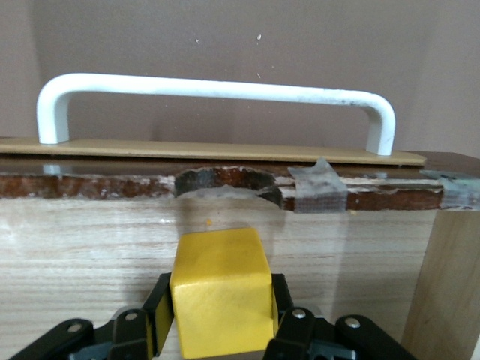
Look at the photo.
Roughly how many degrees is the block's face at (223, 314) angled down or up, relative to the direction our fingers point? down by 9°
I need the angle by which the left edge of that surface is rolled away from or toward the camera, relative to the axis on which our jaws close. toward the camera by 3°
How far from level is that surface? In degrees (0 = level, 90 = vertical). 6°
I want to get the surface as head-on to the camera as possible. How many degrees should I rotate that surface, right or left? turn it left by 1°
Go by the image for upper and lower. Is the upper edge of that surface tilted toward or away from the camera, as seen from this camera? toward the camera
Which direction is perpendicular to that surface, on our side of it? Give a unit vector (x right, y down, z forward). (0.06, 0.26, -0.96)
